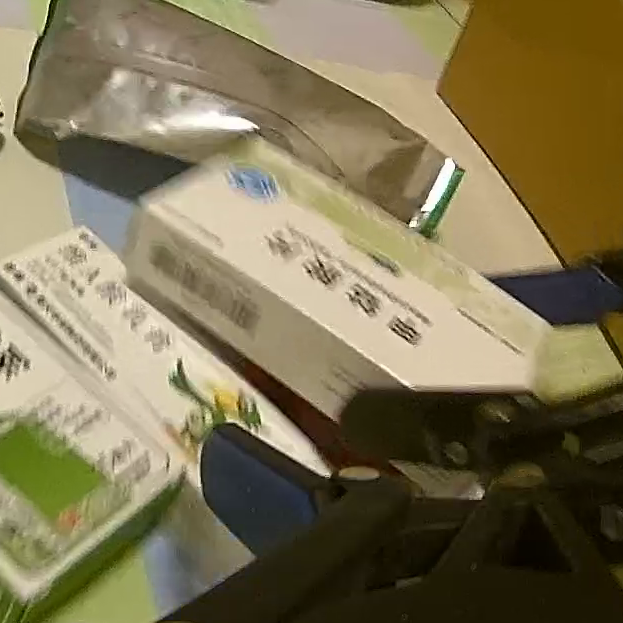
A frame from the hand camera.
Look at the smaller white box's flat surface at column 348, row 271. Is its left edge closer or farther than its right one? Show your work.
Normal (right, down, forward): [0.33, -0.72, -0.61]
Result: closer
